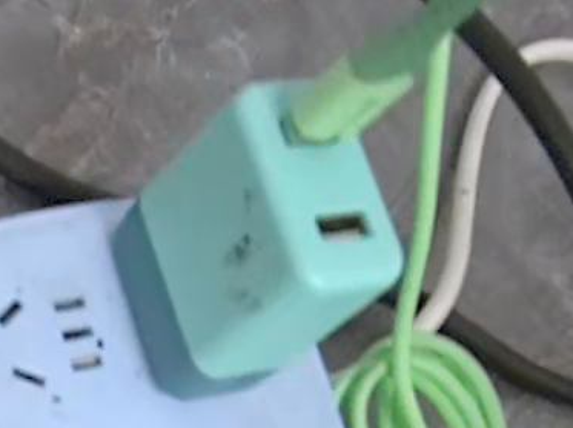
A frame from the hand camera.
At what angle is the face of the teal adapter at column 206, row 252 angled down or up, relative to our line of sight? down by 5 degrees
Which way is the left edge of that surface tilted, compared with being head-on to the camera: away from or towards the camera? away
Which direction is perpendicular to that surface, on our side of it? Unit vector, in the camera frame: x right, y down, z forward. [-0.71, 0.03, -0.71]
